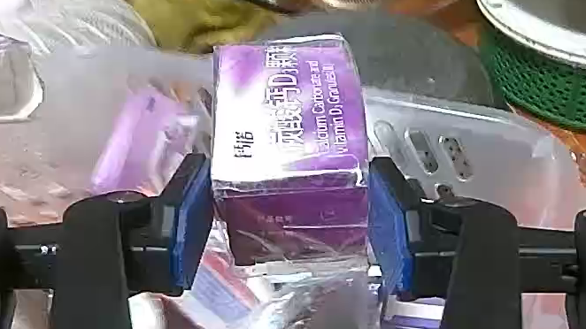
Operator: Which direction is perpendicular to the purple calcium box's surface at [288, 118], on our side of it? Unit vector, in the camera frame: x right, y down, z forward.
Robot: [-0.10, -0.67, -0.74]
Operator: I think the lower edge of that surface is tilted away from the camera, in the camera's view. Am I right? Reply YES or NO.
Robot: NO
